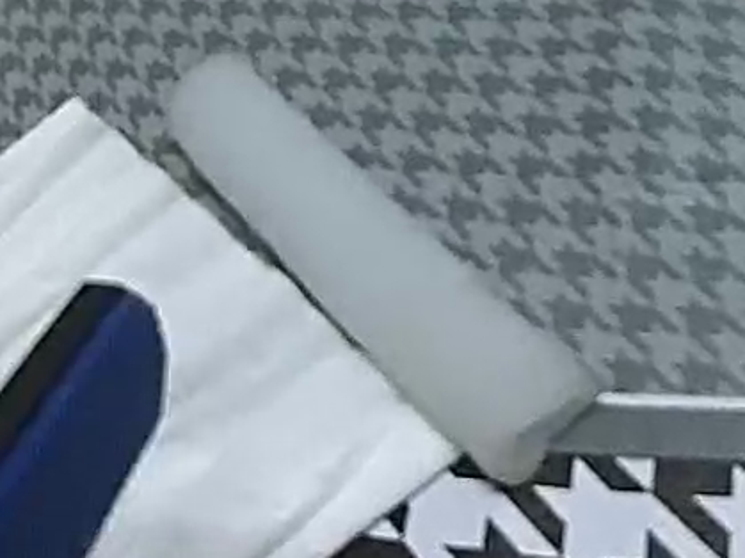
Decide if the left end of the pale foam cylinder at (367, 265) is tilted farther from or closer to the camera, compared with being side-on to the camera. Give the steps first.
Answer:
Ends: left (185, 77); right (560, 443)
Axis, right to left (right, down, forward): [-0.59, -0.58, 0.56]
Result: farther from the camera
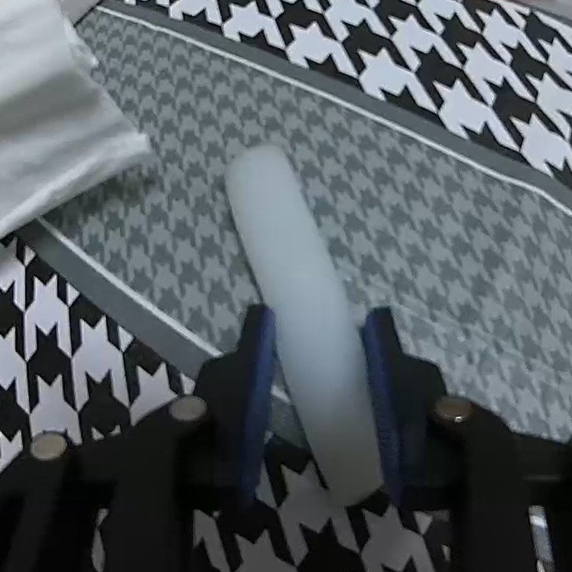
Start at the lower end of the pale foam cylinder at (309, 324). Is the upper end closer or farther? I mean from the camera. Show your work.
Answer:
Ends: upper (257, 146); lower (366, 499)
Axis, lower to upper (right, down, forward): [-0.26, -0.90, 0.36]
Result: farther
